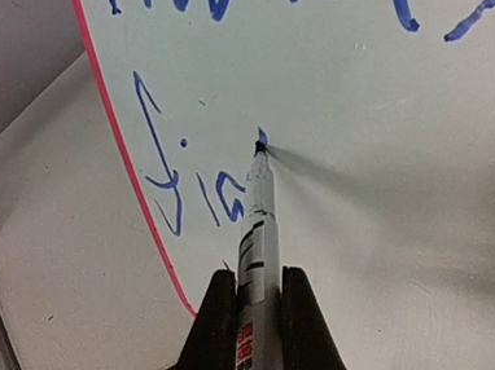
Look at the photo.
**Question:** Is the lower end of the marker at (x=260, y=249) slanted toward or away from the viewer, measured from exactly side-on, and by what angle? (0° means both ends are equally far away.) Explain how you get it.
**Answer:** Ends: lower (x=258, y=369); upper (x=261, y=130)
Axis, upper to lower (right, down, forward): x=-0.03, y=0.58, z=-0.81
Result: 51 deg toward

